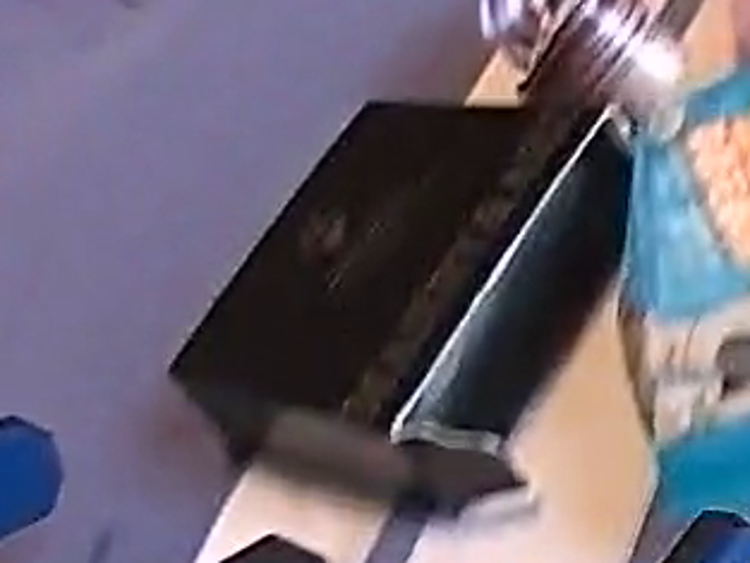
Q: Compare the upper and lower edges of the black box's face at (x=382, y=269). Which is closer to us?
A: lower
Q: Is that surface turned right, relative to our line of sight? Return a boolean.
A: false
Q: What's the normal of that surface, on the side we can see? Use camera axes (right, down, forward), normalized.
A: x=-0.56, y=-0.65, z=-0.51
